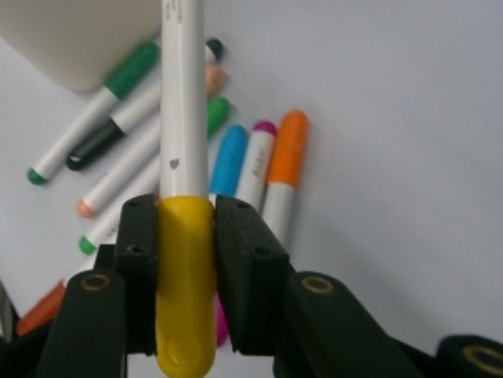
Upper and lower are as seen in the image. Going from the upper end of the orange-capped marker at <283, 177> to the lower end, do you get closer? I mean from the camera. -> yep
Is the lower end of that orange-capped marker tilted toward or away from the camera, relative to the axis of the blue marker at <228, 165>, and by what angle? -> away by 4°
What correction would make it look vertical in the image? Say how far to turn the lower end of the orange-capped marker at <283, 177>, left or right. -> turn it right by 11°
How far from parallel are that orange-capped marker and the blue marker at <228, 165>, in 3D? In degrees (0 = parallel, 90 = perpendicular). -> 5°
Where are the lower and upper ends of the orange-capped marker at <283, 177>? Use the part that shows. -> <271, 241> and <296, 110>
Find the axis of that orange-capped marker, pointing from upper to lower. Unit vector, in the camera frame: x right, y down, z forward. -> (-0.19, 0.95, -0.24)
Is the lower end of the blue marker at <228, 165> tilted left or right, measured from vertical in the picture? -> left
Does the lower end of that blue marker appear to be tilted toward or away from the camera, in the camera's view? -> toward
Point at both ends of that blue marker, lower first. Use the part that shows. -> <217, 204> and <239, 125>
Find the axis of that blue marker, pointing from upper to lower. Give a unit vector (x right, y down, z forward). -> (-0.23, 0.92, -0.31)
